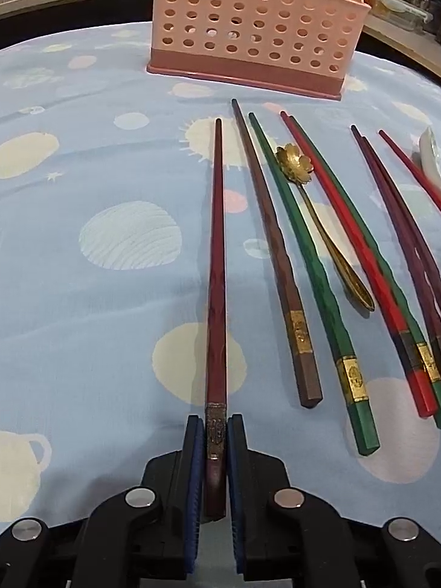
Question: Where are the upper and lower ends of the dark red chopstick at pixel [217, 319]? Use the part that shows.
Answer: [218, 118] and [215, 520]

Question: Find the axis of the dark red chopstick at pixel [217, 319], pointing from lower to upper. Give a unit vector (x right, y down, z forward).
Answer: [0.00, -0.81, 0.59]

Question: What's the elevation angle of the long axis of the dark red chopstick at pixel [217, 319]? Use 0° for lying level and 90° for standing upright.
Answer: 0 degrees

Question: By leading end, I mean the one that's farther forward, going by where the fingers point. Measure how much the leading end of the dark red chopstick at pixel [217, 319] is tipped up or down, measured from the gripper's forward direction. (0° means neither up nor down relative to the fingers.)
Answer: 44 degrees up

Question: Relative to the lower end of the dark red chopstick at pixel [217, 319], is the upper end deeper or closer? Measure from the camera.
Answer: deeper

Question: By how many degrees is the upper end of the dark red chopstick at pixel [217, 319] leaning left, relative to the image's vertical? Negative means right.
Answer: 0

